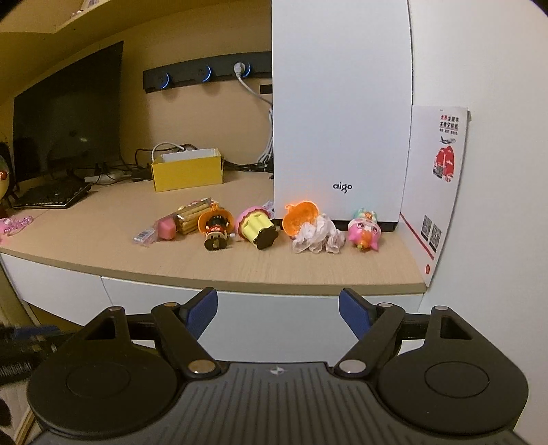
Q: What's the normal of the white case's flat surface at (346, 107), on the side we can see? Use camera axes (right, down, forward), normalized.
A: (-0.09, 0.42, -0.91)
